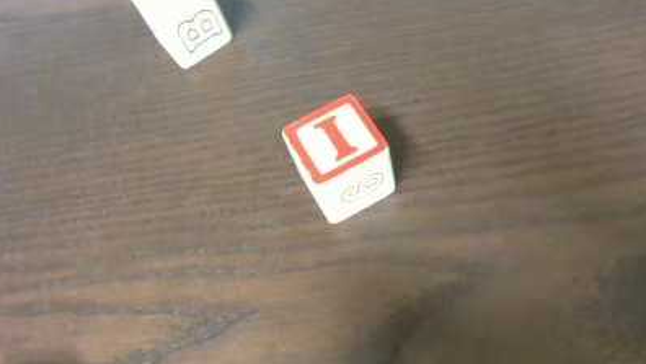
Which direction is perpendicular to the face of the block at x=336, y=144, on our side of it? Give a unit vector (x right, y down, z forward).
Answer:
(-0.20, -0.51, -0.84)
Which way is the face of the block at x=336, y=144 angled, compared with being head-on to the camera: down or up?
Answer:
up
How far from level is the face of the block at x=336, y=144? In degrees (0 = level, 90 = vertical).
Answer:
0 degrees
